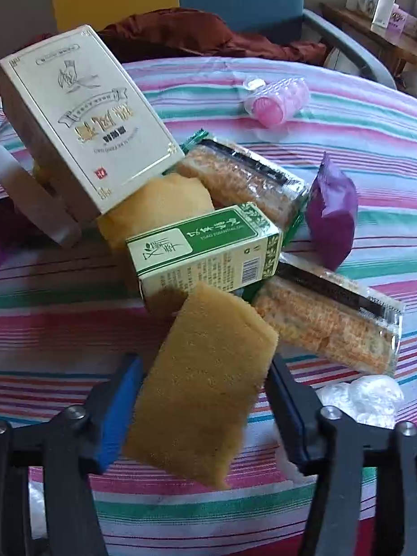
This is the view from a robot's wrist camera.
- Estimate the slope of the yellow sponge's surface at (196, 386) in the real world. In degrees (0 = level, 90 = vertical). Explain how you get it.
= Normal (right, down, forward): x=-0.05, y=-0.22, z=-0.97
Up: x=0.03, y=-0.39, z=-0.92
Result: 11°
